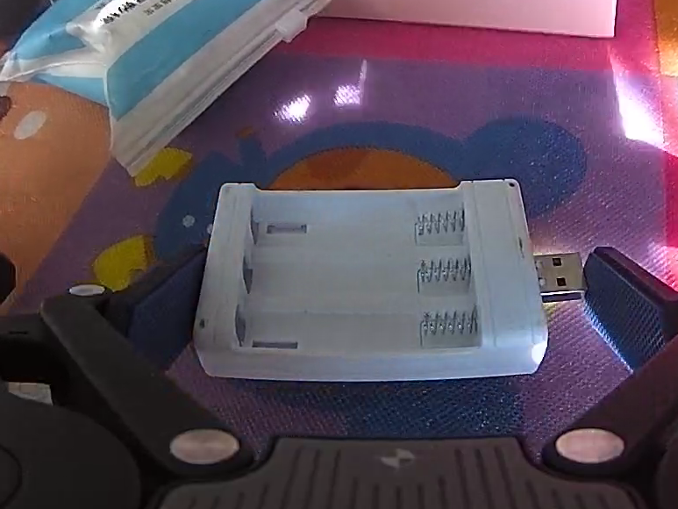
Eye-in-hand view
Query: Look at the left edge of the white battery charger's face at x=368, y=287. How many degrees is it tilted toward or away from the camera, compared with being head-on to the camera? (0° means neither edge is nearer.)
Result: away by 7 deg
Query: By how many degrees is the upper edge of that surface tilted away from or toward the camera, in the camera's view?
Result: away by 28 deg
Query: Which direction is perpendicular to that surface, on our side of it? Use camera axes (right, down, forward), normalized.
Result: x=-0.14, y=-0.51, z=-0.85
